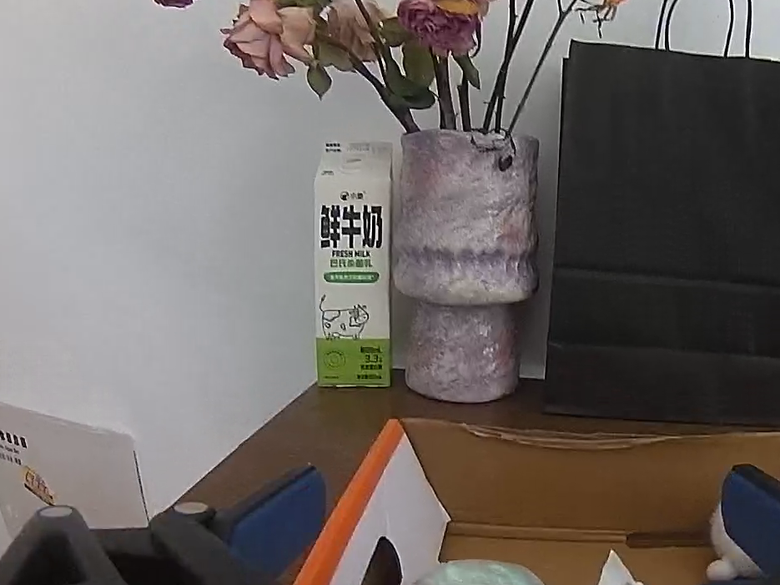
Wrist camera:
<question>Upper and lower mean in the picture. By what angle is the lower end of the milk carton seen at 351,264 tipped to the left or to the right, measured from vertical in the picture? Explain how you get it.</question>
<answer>Ends: lower 356,387; upper 351,141
Result: Right by 1 deg</answer>
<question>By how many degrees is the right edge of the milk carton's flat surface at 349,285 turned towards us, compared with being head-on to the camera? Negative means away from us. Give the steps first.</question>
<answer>Normal (right, down, forward): (-0.06, 0.17, -0.98)
Result: 7</answer>
